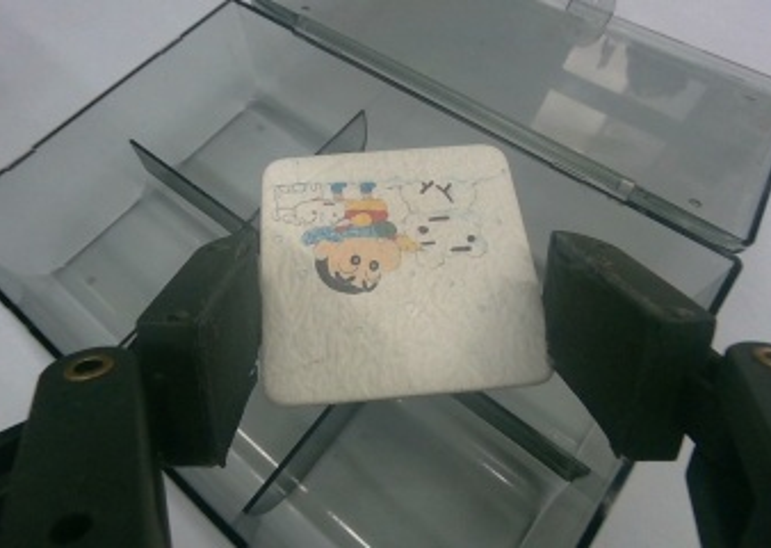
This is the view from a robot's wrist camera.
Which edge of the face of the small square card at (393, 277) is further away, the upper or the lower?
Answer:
The upper edge.
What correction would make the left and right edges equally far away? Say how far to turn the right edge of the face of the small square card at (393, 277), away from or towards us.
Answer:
Turn it towards us by 1 degree.
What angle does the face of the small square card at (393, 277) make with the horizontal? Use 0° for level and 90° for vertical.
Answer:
11 degrees.
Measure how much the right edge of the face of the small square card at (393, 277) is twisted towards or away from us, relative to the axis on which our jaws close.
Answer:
Towards us by 2 degrees.
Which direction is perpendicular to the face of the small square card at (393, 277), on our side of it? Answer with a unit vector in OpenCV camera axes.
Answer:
[0.00, -0.28, -0.96]
